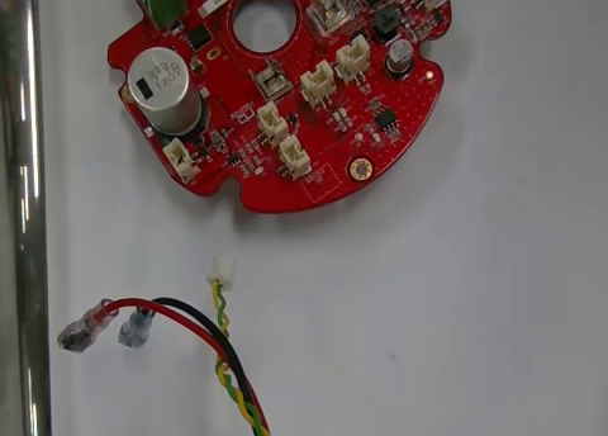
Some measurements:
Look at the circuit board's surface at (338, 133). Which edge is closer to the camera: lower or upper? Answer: Lower.
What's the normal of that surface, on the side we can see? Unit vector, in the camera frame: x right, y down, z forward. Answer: x=-0.05, y=-0.28, z=-0.96
